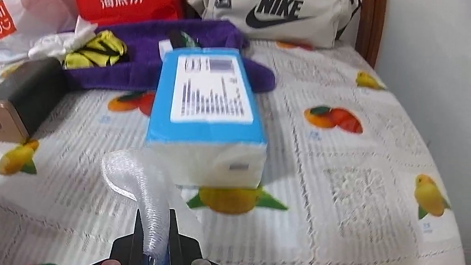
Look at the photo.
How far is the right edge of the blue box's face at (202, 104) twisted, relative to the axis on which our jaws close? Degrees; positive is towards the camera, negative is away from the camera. 8
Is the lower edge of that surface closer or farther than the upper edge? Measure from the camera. closer
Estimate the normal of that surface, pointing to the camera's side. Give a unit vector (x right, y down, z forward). [0.10, -0.73, -0.68]
